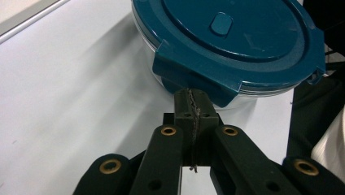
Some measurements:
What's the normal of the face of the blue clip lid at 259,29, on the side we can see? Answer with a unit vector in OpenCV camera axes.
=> [0.14, -0.41, -0.90]
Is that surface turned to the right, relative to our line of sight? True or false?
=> true
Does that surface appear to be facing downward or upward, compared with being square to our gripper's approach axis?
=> upward
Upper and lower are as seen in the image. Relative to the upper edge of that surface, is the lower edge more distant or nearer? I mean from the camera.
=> nearer
